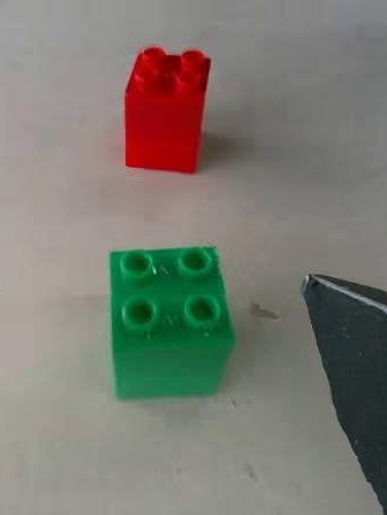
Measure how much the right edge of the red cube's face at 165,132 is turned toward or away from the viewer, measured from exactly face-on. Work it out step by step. Normal (right, down, forward): (-0.01, 0.73, -0.69)
Result: 3° toward the viewer.
